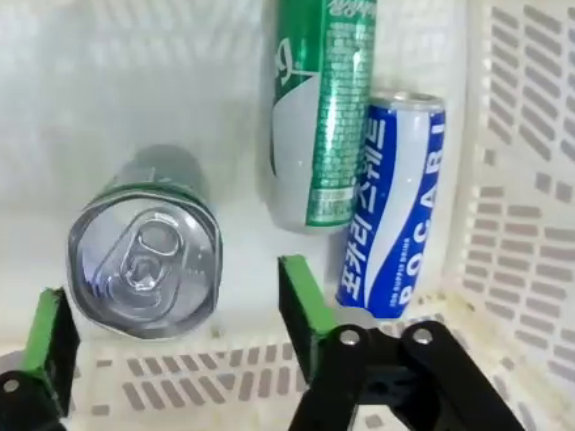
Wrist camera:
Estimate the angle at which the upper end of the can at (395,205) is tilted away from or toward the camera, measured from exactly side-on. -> Toward the camera by 19 deg.
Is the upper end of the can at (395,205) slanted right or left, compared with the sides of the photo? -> Right.
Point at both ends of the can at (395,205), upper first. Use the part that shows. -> (411,92) and (370,316)
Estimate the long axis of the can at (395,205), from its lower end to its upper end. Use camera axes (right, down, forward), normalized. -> [0.11, -0.93, -0.36]
